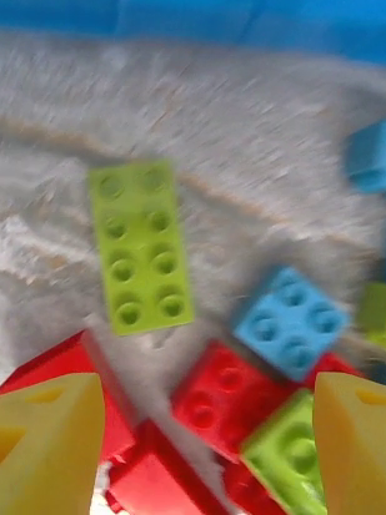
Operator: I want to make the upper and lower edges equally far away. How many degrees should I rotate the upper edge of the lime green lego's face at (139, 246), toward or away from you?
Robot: turn it toward me by 1 deg
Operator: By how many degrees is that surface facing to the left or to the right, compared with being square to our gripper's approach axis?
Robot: right by 12 deg
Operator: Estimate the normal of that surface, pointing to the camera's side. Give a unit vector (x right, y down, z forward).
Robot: (0.15, 0.00, -0.99)
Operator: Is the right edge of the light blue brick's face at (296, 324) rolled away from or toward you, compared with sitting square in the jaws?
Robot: away
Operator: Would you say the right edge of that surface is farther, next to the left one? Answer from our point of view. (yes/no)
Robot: yes
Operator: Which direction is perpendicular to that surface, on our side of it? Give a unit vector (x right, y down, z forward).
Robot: (0.11, 0.00, -0.99)
